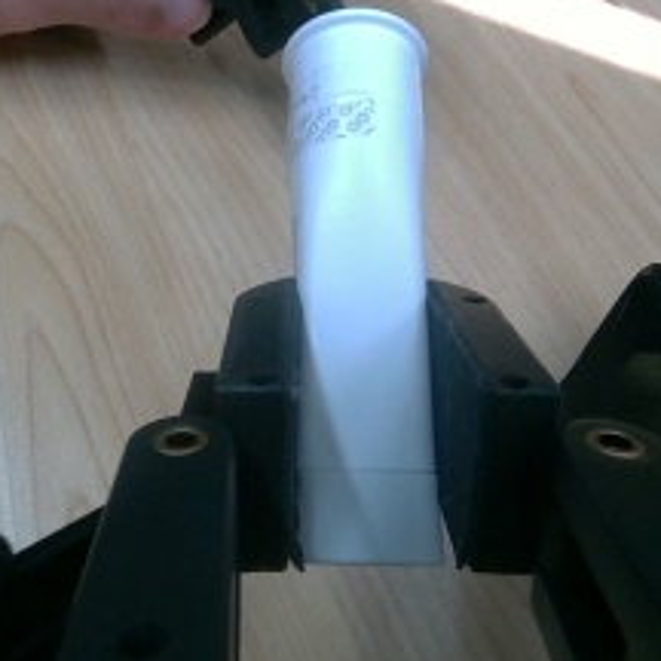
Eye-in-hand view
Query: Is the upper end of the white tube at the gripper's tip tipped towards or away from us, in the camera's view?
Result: Away.
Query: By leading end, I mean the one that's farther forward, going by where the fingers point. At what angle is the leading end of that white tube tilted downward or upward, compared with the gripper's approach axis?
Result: Up by 54°.
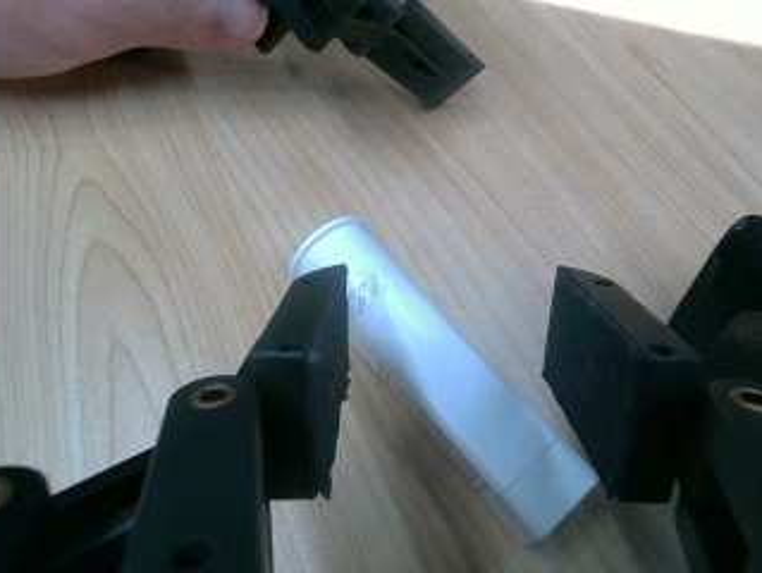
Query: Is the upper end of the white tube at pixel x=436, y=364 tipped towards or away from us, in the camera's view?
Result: Away.
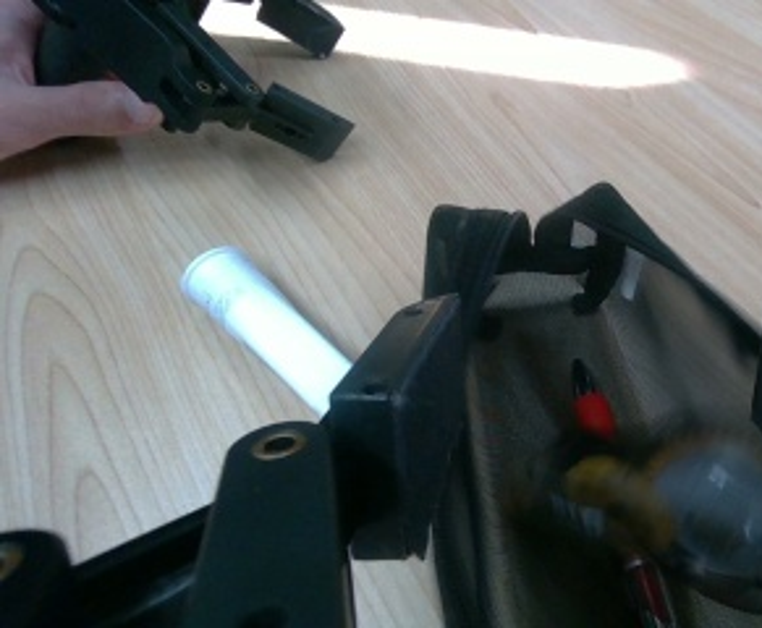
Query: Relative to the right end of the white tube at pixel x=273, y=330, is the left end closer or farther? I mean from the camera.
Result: Farther.
